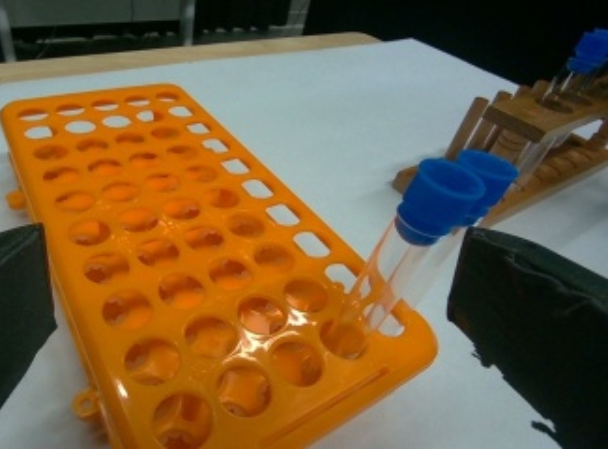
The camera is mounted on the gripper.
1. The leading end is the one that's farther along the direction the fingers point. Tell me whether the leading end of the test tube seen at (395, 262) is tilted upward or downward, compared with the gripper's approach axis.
downward
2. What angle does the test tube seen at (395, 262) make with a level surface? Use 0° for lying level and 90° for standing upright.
83 degrees
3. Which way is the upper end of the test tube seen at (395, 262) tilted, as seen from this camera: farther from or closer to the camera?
closer to the camera
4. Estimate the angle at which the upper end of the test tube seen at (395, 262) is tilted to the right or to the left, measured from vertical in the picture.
33 degrees to the right
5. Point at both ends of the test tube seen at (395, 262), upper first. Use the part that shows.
(457, 164) and (336, 354)
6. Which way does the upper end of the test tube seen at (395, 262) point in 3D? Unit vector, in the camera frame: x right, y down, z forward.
x=0.21, y=-0.67, z=-0.72
